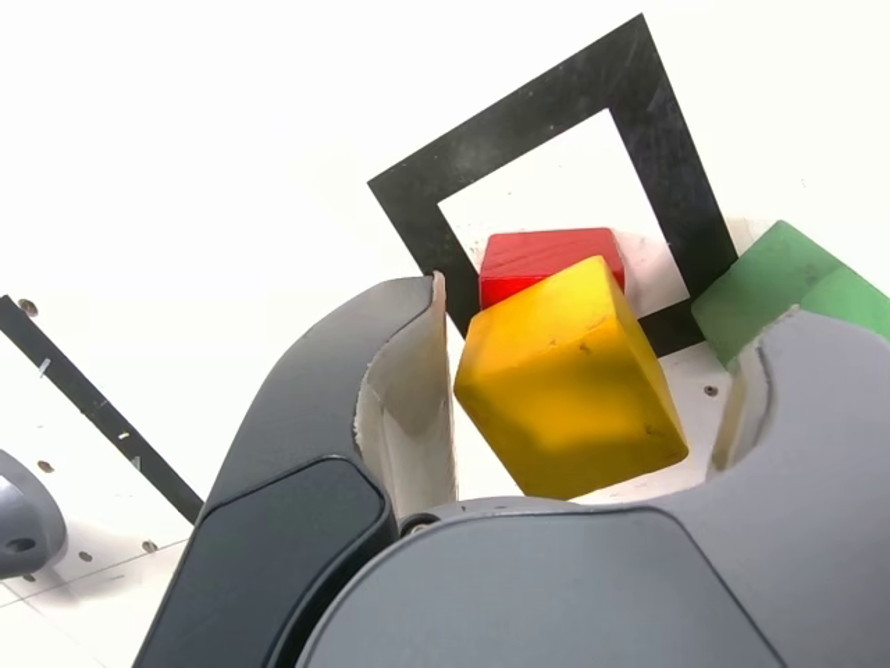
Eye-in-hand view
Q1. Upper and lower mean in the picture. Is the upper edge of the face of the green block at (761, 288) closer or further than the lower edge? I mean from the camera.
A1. further

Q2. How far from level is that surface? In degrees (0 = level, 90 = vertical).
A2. 89 deg

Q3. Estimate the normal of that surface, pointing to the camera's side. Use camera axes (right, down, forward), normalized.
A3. (-0.80, -0.57, -0.17)

